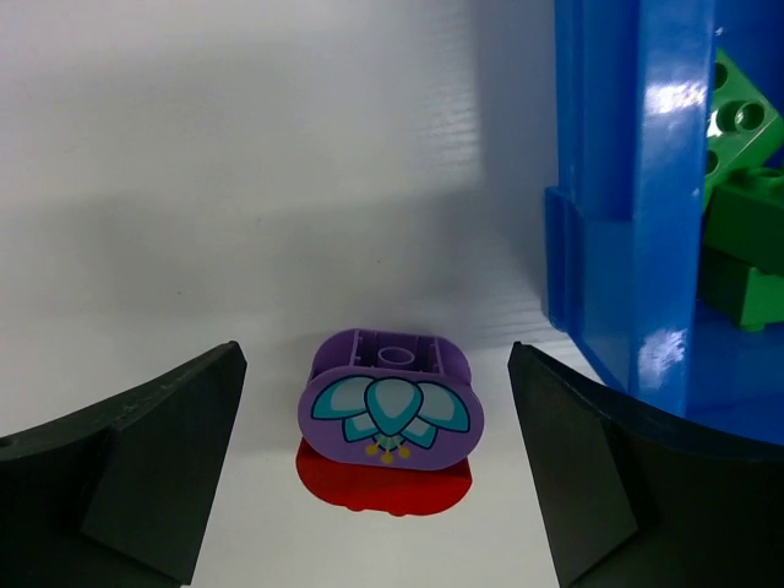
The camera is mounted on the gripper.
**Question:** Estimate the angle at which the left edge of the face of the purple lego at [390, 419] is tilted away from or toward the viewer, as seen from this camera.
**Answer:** 1 deg away from the viewer

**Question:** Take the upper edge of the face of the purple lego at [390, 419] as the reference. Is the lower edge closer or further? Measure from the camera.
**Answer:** Further

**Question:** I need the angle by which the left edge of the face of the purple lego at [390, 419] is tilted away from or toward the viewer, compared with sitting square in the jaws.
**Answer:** 0 deg

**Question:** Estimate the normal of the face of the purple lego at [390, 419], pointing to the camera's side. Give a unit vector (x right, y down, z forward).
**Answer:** [-0.01, 0.31, -0.95]

